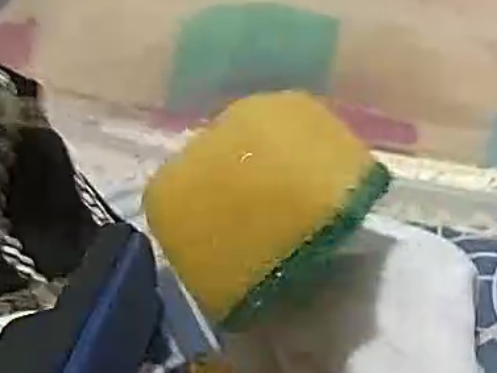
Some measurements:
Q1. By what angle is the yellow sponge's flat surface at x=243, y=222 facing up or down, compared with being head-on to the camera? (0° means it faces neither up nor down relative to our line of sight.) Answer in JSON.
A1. {"direction": "up", "degrees": 19}

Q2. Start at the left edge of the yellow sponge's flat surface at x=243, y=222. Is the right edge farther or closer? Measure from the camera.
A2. closer

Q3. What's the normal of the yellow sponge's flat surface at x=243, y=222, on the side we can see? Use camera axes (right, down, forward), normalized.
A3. x=-0.41, y=-0.33, z=-0.85

